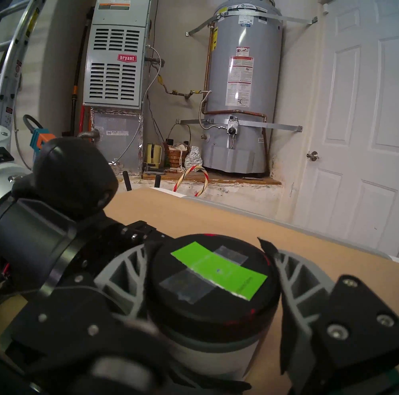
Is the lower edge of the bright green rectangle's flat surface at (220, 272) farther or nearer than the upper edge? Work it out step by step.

Normal (right, down, forward): (0.02, -0.90, -0.44)
Result: Nearer

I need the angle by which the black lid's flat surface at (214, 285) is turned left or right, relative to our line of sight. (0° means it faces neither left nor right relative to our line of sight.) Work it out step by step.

Normal (right, down, forward): (0.02, -0.89, -0.46)
Result: Right by 4 deg

